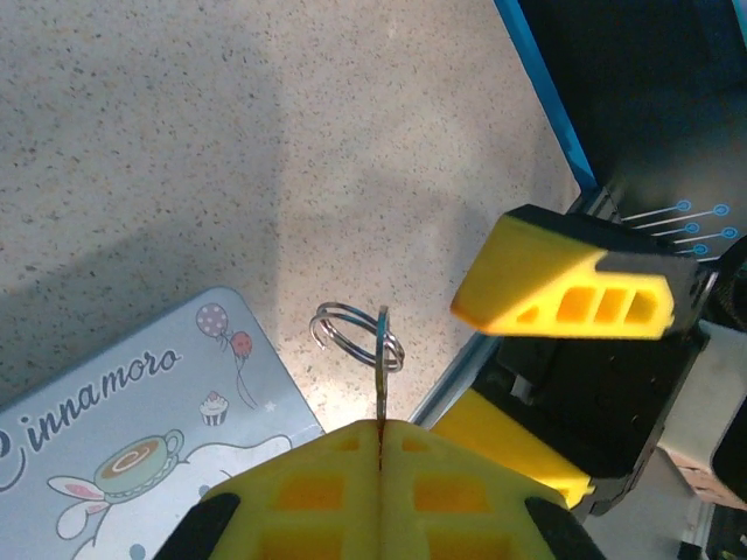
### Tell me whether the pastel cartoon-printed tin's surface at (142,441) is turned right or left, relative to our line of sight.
right

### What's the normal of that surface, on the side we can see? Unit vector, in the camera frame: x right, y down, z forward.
x=0.61, y=-0.10, z=-0.79

